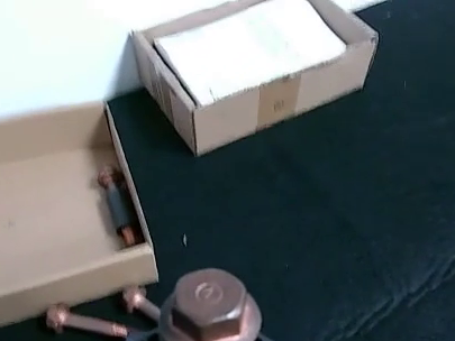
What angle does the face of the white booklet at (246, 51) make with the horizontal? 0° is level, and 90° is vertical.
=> 1 degree
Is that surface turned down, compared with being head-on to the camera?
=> no
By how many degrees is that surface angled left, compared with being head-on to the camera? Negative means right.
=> -4
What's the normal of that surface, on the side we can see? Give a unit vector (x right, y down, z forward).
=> x=0.01, y=-0.68, z=-0.73
